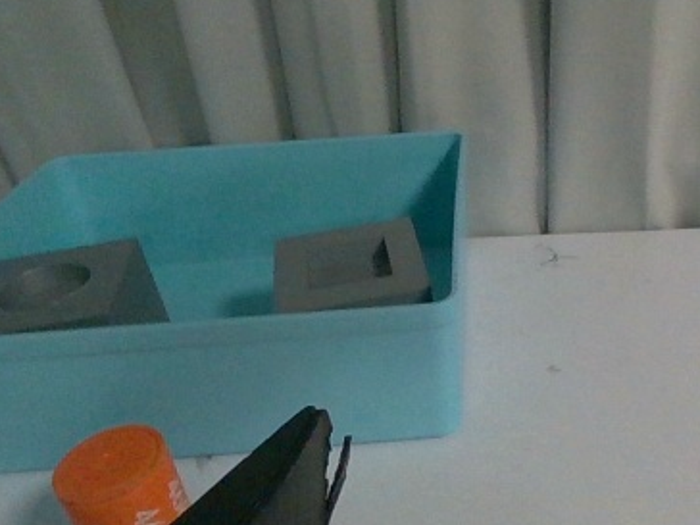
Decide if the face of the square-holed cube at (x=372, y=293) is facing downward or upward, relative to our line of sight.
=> Up.
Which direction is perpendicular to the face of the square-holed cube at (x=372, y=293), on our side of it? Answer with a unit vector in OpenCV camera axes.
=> (-0.17, -0.84, -0.52)
